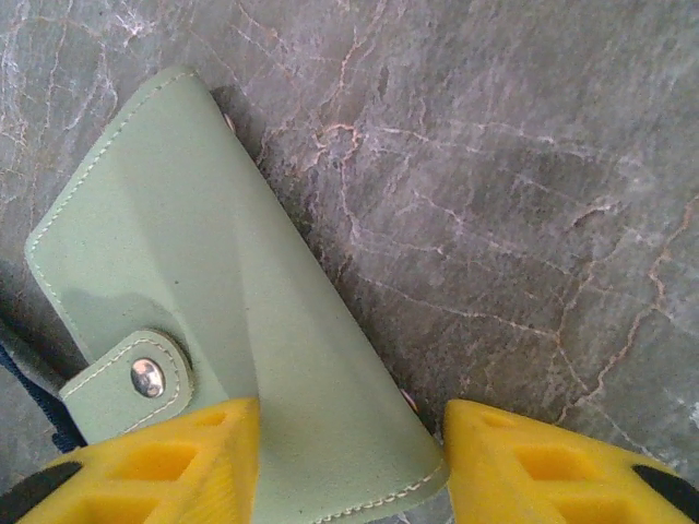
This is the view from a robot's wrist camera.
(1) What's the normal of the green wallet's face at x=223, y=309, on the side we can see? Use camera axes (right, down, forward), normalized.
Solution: x=-0.38, y=0.13, z=-0.92
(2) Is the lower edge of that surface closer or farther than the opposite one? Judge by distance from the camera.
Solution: Farther
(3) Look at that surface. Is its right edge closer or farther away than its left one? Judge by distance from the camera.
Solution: Closer
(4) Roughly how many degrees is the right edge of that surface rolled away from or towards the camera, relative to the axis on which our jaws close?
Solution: 22 degrees towards
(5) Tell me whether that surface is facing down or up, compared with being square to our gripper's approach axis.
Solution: Up
